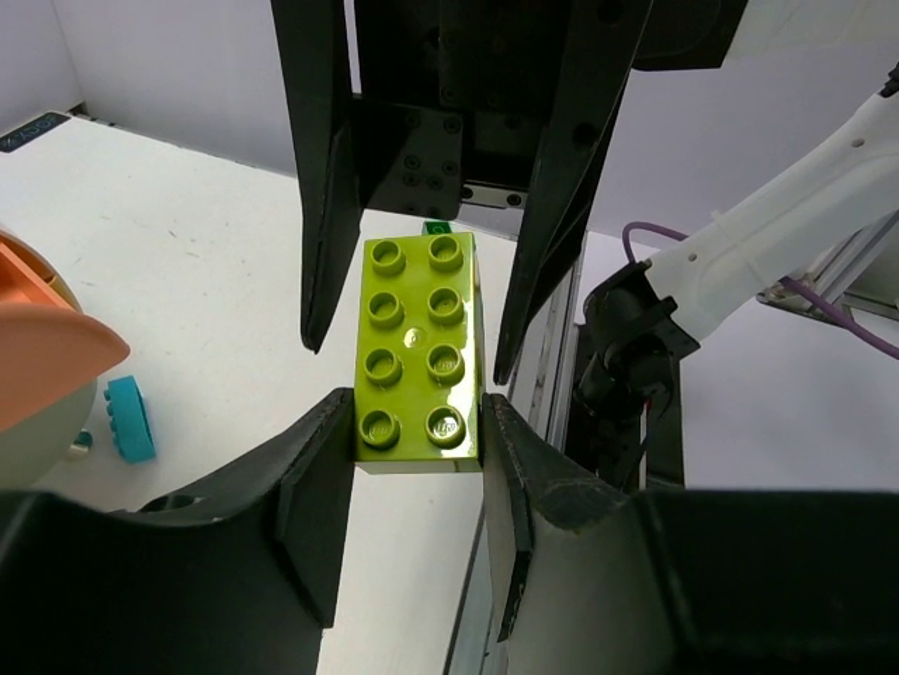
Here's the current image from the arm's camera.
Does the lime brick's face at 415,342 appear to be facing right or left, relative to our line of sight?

Left.

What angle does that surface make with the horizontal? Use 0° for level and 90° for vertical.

23 degrees.

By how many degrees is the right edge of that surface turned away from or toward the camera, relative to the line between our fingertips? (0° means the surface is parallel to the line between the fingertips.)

6 degrees toward the camera.

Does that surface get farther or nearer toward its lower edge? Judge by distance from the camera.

Nearer.

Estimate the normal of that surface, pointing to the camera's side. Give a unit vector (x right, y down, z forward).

[-0.09, -0.42, -0.90]

